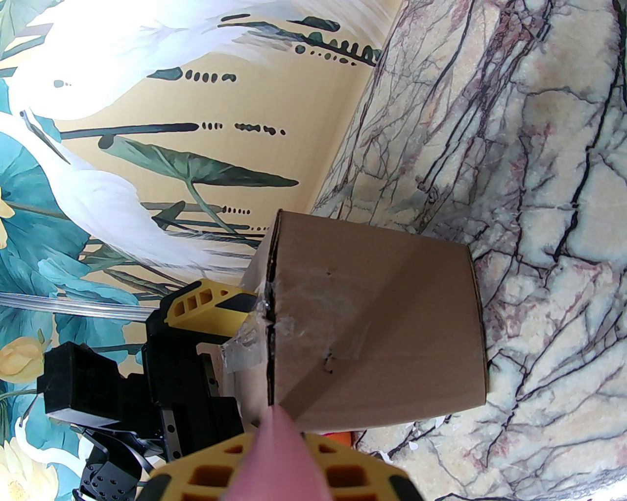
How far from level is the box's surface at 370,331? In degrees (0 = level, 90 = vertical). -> 88°.
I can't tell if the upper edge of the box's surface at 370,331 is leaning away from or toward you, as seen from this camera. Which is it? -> Away.
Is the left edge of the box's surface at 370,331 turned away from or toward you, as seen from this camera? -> Toward.
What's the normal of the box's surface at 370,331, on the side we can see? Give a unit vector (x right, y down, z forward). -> (0.38, -0.38, -0.85)
